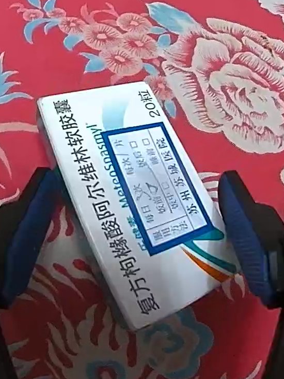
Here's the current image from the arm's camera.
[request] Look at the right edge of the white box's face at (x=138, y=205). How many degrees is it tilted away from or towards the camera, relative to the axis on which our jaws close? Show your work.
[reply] Normal (right, down, forward): x=0.32, y=-0.33, z=-0.89
Line between the fingertips: x=1.00, y=0.00, z=0.02
Result: 17° away.
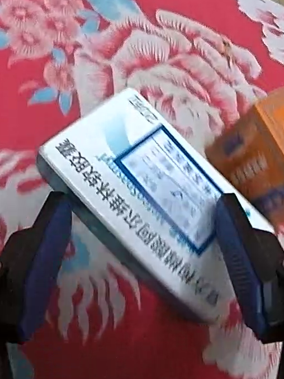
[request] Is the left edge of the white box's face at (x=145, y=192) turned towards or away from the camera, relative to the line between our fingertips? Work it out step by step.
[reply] Normal (right, down, forward): x=0.30, y=-0.26, z=-0.92
Line between the fingertips: x=1.00, y=0.01, z=0.00
Result: Towards.
